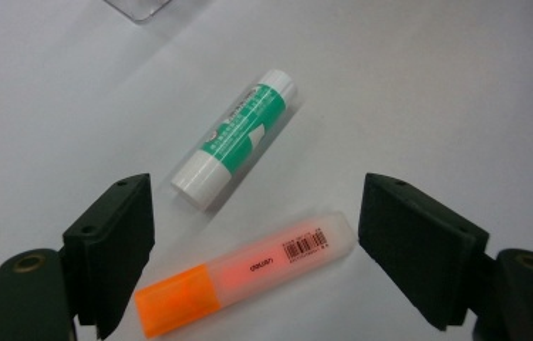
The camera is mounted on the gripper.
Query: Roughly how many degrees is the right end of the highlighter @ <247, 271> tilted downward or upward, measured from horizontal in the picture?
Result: up by 24 degrees
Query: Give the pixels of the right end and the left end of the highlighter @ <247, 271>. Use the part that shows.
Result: <349, 225> and <140, 319>
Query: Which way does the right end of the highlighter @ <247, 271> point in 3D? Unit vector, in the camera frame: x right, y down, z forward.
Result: (0.90, -0.37, 0.24)
